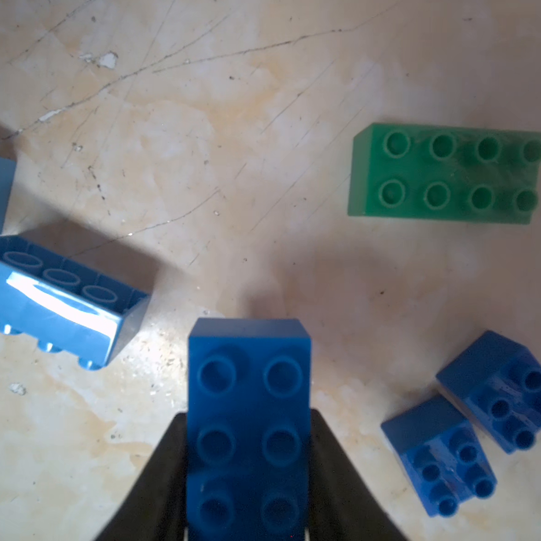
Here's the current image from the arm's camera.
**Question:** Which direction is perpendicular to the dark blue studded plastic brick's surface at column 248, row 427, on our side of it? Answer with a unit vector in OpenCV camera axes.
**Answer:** (0.10, 0.03, -0.99)

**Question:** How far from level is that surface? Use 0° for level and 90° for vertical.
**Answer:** 6°

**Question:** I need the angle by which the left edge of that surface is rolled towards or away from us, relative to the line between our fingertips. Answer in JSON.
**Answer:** {"direction": "towards", "degrees": 1}

